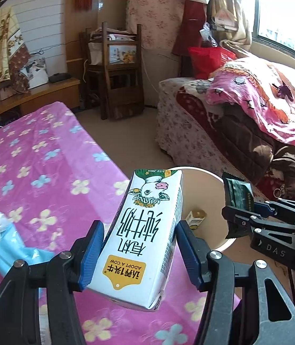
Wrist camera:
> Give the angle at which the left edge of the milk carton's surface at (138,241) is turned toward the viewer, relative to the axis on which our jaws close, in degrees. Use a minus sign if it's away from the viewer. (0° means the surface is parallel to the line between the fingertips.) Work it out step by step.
Normal (right, down, forward): x=-0.09, y=-0.72, z=-0.69
Line between the fingertips: x=1.00, y=0.01, z=0.07
Result: -8
